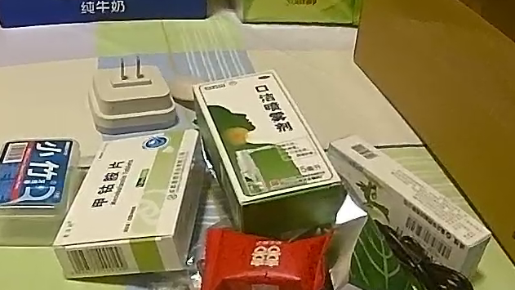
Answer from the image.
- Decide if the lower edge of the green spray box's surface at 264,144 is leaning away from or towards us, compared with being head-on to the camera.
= Towards.
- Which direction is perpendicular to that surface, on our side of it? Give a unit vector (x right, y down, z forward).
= x=-0.04, y=-0.77, z=-0.64
